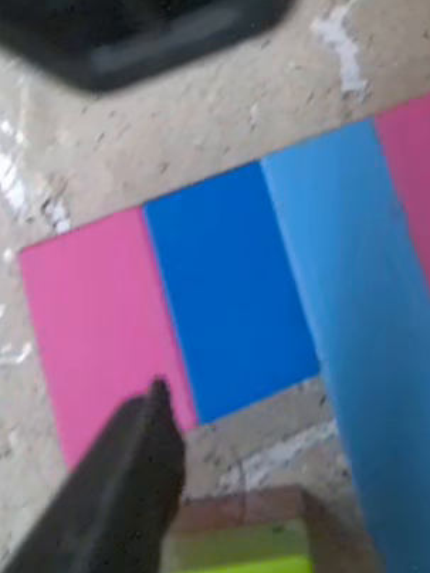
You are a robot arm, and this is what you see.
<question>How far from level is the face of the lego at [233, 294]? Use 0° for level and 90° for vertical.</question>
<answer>2 degrees.</answer>
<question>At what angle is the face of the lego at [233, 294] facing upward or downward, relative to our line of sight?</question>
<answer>Down by 3 degrees.</answer>
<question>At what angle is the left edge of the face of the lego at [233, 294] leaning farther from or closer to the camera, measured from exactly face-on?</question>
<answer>Closer by 1 degree.</answer>
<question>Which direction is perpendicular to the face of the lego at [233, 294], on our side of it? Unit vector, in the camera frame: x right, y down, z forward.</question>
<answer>[-0.01, 0.04, -1.00]</answer>
